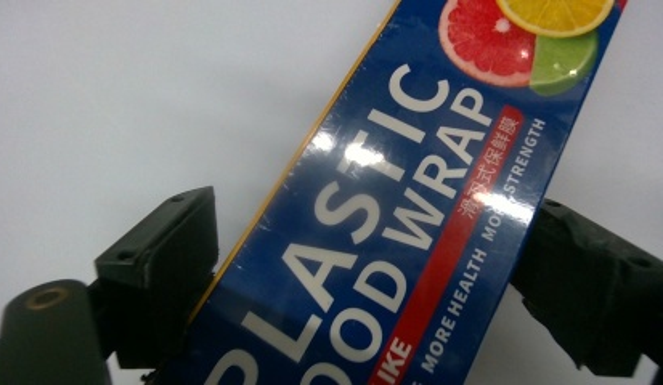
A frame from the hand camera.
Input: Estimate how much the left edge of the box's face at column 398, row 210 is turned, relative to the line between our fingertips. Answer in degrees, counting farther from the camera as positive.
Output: 4
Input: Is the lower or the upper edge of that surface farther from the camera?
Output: Upper
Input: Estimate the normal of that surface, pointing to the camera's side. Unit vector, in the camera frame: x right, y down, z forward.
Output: (-0.04, -0.25, -0.97)
